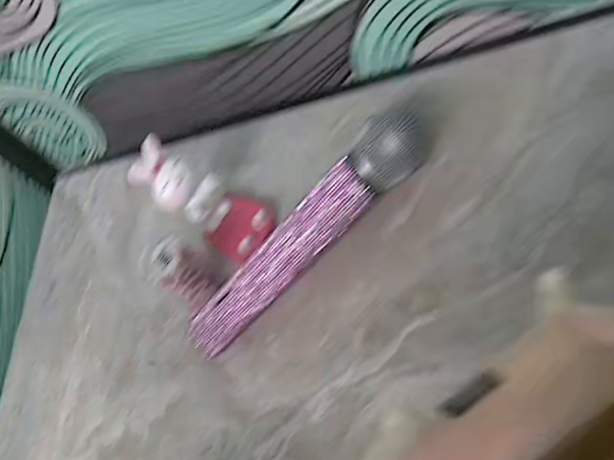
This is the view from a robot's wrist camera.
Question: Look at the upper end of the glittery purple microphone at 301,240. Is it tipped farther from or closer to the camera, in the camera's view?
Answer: closer to the camera

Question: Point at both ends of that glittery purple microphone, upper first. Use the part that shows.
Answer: 416,118 and 199,348

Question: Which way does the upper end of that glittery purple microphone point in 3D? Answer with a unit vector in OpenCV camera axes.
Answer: [0.72, -0.68, -0.13]

